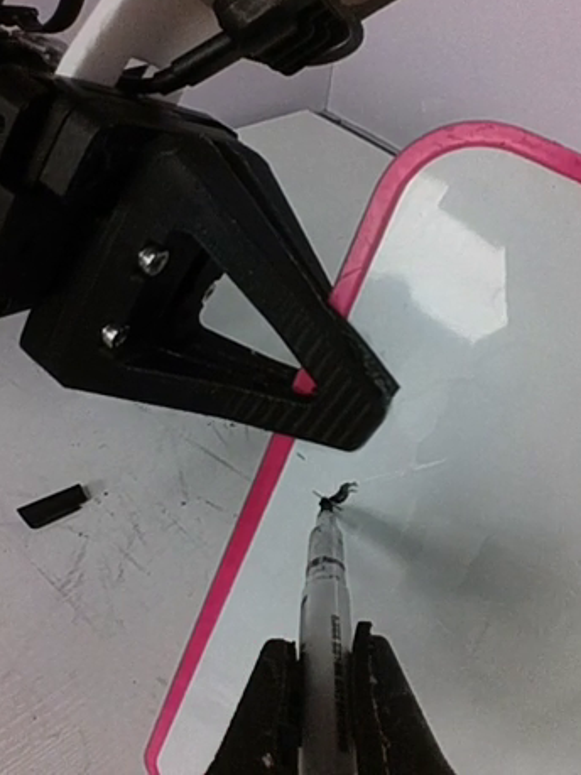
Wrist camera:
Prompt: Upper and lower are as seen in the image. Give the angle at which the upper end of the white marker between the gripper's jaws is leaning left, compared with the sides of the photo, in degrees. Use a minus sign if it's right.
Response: 0

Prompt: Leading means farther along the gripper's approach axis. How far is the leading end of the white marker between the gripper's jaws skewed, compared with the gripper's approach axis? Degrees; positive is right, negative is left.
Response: 1

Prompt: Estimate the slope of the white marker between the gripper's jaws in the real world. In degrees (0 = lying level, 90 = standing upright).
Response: 35 degrees

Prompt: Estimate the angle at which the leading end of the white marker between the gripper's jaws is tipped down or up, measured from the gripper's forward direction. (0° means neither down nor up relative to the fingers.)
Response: 13 degrees down

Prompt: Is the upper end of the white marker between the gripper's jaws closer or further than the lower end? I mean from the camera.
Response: further

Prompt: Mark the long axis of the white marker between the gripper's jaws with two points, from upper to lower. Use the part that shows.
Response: x=327, y=485 and x=325, y=774

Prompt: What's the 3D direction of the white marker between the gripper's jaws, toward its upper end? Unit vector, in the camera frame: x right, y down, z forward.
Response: [0.06, -0.26, 0.96]

